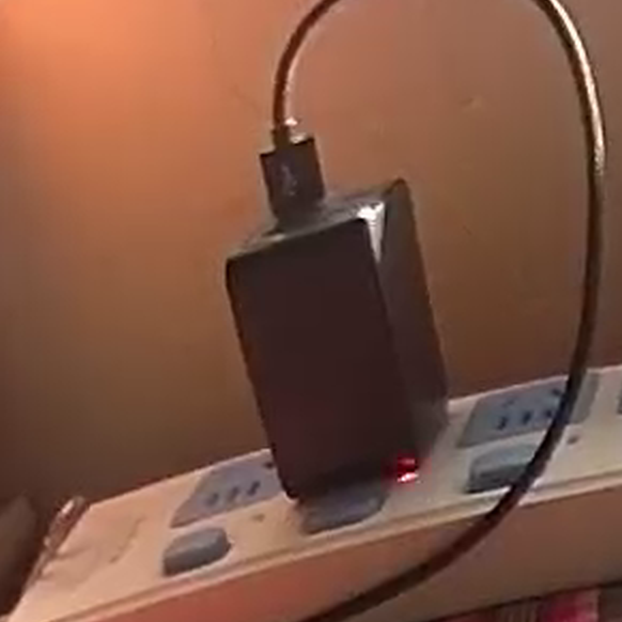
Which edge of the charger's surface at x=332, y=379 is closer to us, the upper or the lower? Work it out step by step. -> Normal (right, down, forward): (-0.19, 0.33, -0.92)
Result: upper
